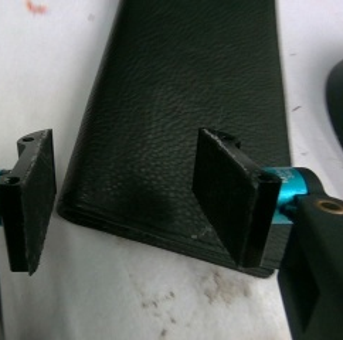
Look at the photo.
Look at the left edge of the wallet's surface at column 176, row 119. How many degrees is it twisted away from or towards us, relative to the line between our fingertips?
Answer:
14° towards
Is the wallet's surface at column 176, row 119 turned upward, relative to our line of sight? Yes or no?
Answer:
yes
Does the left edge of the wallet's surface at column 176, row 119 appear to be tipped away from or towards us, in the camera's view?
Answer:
towards
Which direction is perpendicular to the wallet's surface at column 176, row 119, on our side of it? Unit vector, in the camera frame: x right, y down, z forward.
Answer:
[0.45, -0.39, -0.80]
